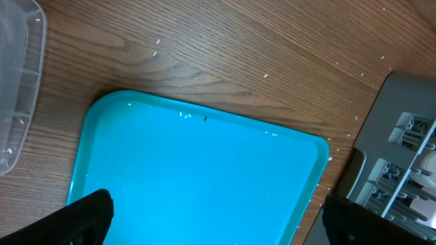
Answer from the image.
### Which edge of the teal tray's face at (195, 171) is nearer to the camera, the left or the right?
the left edge

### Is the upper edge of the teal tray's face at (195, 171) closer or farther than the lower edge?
closer

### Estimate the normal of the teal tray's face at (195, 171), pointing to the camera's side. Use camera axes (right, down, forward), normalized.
x=0.38, y=0.31, z=-0.87

